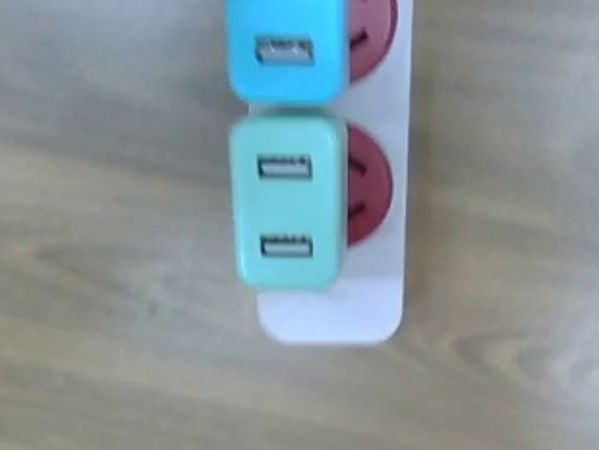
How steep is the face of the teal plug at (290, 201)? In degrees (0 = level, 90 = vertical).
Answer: 8 deg
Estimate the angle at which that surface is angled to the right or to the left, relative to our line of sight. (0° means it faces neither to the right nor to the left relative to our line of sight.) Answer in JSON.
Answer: {"direction": "left", "degrees": 5}
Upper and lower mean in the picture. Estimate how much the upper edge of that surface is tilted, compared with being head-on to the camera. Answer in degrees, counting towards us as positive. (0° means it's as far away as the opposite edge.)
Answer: 7
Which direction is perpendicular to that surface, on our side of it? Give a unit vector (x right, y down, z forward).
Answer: (-0.07, 0.16, -0.99)
